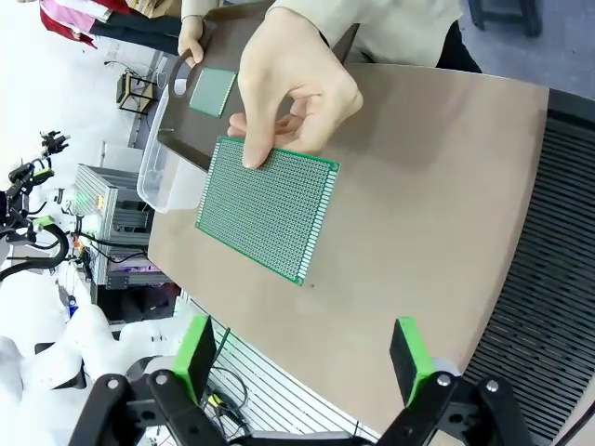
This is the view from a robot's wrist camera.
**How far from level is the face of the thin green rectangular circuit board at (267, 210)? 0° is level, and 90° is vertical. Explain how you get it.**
Normal (right, down, forward): [-0.55, -0.07, -0.83]
Up: [-0.62, -0.07, -0.79]
Result: 5°.

